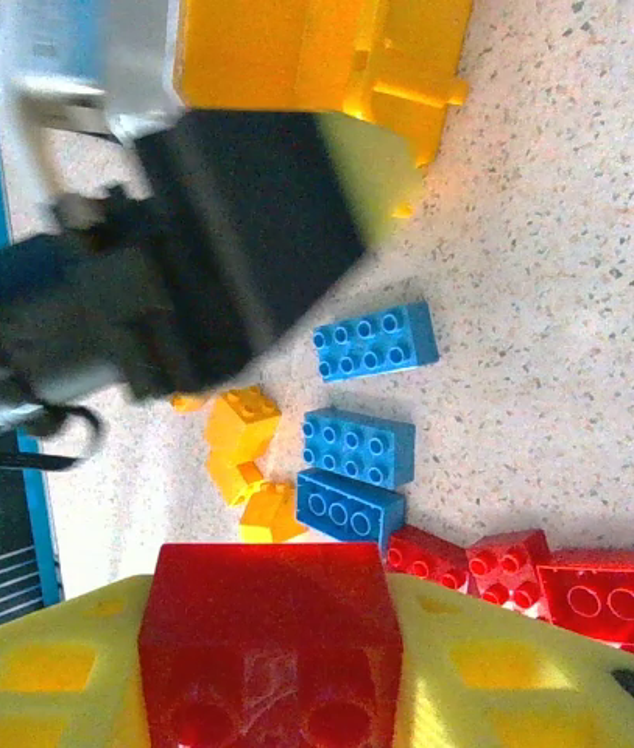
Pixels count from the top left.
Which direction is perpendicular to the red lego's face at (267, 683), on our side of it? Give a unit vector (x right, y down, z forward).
x=0.08, y=0.24, z=-0.97
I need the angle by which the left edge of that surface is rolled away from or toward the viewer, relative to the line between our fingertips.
0°
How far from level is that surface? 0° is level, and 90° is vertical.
47°
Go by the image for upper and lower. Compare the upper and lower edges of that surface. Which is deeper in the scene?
the lower edge
